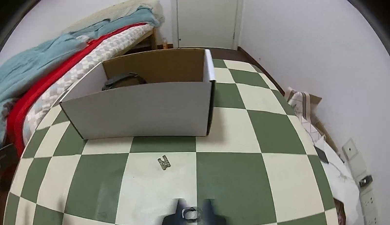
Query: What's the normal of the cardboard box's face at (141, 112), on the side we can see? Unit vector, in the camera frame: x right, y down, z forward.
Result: [-0.01, 0.63, -0.78]
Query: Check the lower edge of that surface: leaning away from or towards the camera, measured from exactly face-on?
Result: away
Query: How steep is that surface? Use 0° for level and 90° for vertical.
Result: 90 degrees
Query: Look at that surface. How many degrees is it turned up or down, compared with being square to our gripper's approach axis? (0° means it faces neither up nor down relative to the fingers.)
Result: down by 44 degrees
